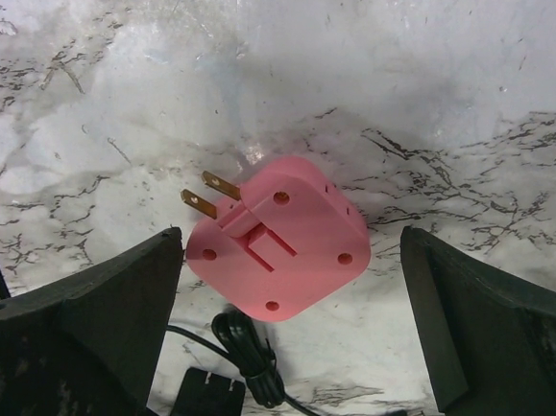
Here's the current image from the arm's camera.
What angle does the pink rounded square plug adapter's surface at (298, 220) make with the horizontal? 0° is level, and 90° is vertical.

3 degrees

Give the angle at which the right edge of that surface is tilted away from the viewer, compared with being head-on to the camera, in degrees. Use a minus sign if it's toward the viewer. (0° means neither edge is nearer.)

-4

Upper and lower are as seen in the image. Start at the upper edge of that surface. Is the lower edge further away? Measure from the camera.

yes

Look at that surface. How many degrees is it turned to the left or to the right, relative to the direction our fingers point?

to the left by 1 degree

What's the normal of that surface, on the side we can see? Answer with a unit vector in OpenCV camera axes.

(-0.09, 0.56, -0.82)

